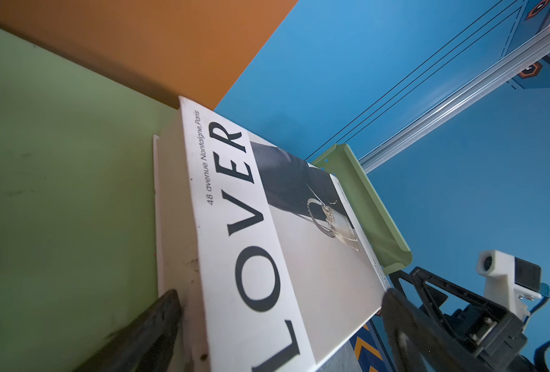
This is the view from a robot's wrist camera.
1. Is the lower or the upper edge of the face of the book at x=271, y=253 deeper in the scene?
The upper edge.
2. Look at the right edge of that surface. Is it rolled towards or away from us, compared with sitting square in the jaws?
Away from us.
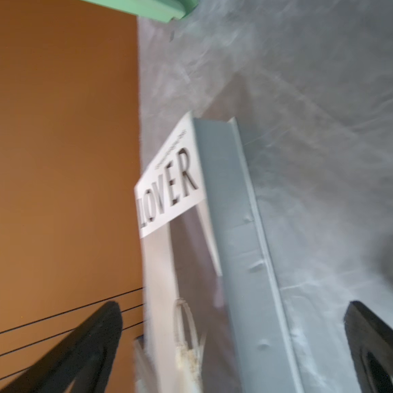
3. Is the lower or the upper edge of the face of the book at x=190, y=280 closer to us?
The upper edge.
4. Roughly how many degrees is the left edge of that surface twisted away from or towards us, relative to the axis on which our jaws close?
53° away from us.
